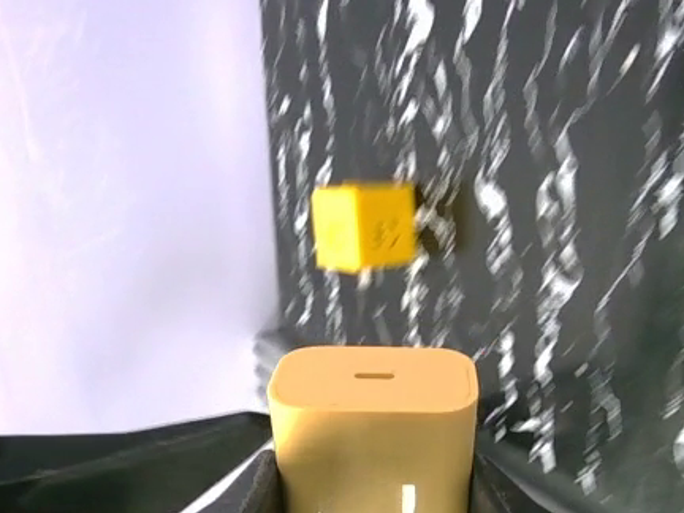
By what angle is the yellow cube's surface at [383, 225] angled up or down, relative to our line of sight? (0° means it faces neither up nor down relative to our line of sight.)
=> Down by 4°.
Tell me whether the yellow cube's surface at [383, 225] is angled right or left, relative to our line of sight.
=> Right.
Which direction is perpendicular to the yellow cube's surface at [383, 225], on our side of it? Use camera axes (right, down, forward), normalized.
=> (0.53, 0.09, -0.84)
